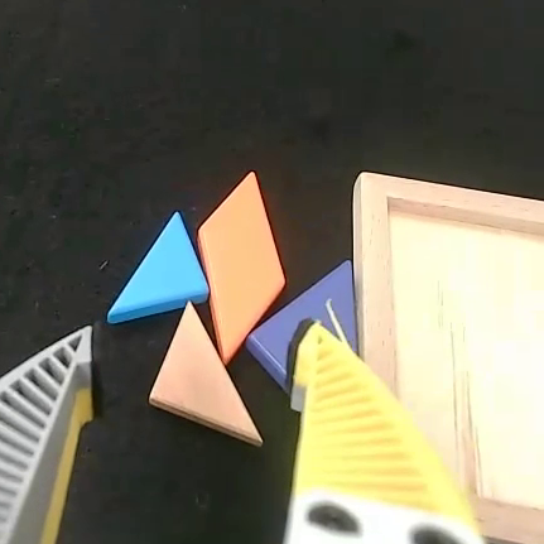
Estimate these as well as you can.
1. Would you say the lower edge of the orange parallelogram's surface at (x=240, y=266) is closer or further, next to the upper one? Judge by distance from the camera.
Closer
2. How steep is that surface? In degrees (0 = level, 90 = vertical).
1 degree
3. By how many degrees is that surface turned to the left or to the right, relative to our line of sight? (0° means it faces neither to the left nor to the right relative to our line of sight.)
12 degrees right
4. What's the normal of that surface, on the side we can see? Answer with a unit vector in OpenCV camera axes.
[0.23, -0.45, -0.86]
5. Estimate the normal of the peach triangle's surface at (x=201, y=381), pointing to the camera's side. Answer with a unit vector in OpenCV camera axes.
[0.24, -0.40, -0.89]
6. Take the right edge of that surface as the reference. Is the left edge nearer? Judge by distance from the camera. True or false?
True
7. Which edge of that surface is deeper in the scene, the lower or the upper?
Upper
